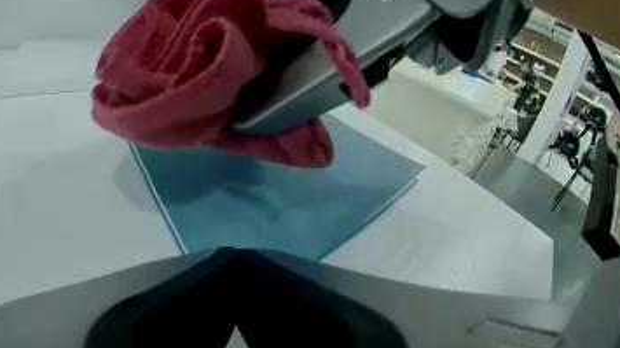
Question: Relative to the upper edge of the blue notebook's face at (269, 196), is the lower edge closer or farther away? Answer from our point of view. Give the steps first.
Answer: Normal (right, down, forward): [0.32, -0.76, -0.57]
Result: closer

